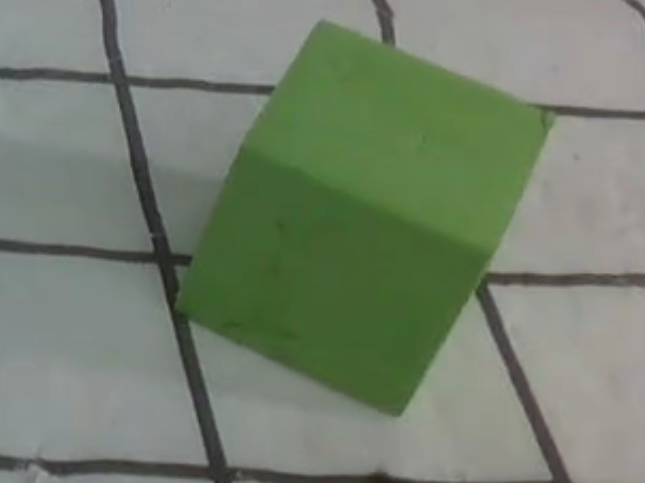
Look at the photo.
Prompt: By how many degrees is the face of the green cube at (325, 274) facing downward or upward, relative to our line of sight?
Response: Down by 38°.

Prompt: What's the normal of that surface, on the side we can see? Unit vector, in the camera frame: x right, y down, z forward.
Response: (-0.29, 0.58, -0.76)

